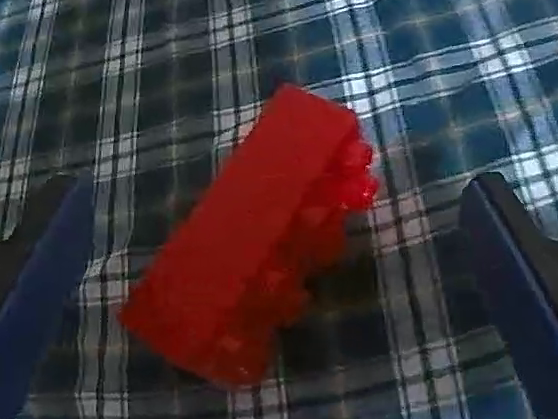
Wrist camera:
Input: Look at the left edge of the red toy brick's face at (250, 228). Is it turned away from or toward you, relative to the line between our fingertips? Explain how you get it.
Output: Normal (right, down, forward): [-0.24, -0.34, -0.91]
Line between the fingertips: [1.00, 0.00, 0.00]
Result: Away
